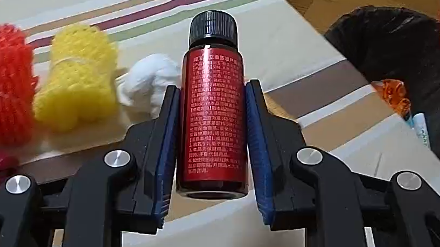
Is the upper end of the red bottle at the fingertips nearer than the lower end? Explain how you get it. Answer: Ends: upper (216, 10); lower (211, 199)
Axis, lower to upper (right, down, forward): [0.02, -0.94, 0.35]
Result: No.
